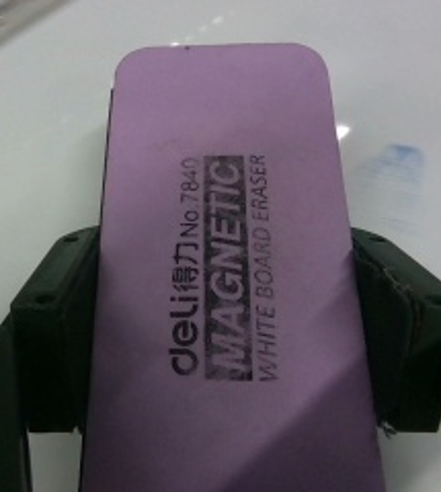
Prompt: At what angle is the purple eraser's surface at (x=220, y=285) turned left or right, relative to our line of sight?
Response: Right by 4 degrees.

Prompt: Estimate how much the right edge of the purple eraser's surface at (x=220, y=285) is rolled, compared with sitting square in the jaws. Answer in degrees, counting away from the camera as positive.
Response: -1

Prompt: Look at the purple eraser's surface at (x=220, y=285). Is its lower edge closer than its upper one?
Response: Yes.

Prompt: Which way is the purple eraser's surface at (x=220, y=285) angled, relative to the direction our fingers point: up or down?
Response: Up.

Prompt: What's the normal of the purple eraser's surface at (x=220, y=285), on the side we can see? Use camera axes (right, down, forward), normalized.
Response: x=0.07, y=-0.34, z=-0.94

